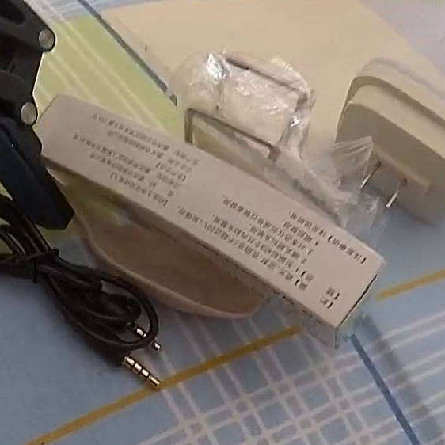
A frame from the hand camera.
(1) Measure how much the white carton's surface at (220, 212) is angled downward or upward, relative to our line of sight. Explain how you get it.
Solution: Normal (right, down, forward): x=-0.16, y=-0.38, z=-0.91
Result: 23° up.
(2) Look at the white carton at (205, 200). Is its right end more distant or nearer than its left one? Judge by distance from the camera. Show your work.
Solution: Ends: right (361, 302); left (39, 118)
Axis, left to right (right, down, forward): x=0.79, y=0.50, z=-0.35
Result: Nearer.
